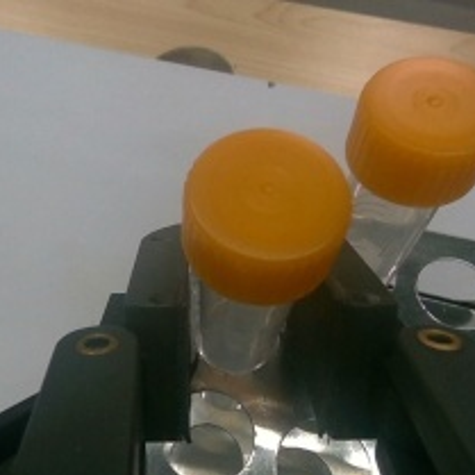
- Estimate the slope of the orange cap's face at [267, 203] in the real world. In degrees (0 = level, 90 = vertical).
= 5 degrees.
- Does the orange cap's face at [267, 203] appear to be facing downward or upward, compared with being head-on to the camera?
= Up.
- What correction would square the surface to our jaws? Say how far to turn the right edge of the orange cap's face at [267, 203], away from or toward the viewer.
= Turn it 1 degree toward the viewer.
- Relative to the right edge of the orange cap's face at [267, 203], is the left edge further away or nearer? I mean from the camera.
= Nearer.
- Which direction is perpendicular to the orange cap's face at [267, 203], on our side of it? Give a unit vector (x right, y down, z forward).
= [0.08, -0.46, -0.88]
